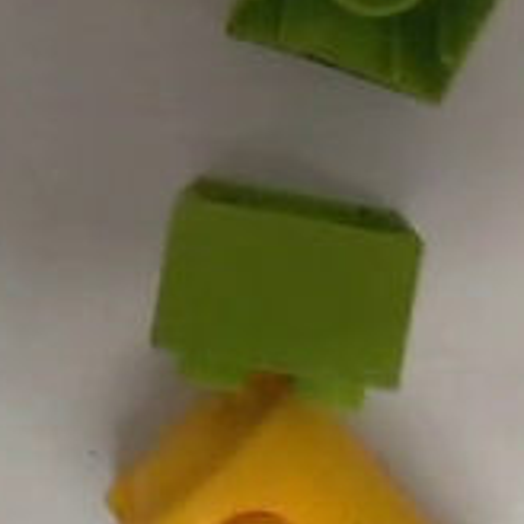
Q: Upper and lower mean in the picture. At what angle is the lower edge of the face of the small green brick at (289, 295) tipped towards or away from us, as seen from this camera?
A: 11 degrees away from us.
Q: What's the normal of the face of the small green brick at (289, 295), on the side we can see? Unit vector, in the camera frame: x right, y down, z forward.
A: x=-0.04, y=0.16, z=-0.99
